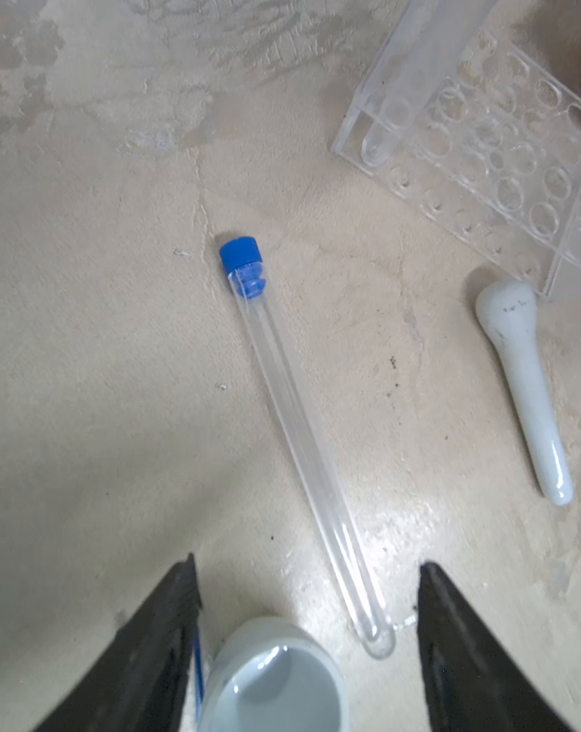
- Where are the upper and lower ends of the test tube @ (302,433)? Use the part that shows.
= (232,240) and (383,658)
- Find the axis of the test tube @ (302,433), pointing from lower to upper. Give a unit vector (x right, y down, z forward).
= x=-0.36, y=-0.93, z=0.03
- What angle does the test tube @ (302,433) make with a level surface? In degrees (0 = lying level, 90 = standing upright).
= 1°
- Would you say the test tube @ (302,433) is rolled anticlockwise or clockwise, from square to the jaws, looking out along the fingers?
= anticlockwise
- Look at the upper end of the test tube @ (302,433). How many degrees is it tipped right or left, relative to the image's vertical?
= 20° left
